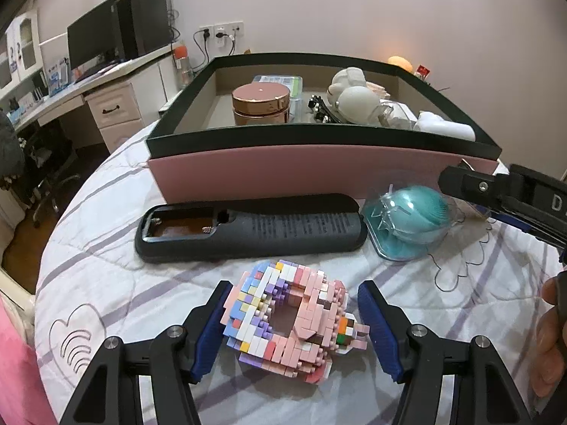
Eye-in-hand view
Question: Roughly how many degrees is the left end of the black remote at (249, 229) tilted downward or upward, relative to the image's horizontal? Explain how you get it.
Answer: Ends: left (133, 235); right (366, 222)
Result: 3 degrees down

